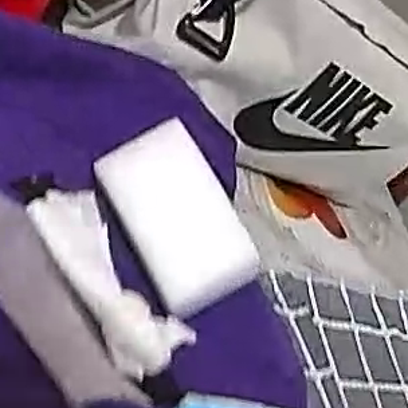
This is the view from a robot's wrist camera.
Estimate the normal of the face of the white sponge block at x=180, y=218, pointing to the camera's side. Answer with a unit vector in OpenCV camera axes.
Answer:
x=0.05, y=-0.35, z=-0.93
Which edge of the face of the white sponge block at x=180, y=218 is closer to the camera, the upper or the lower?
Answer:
the lower edge
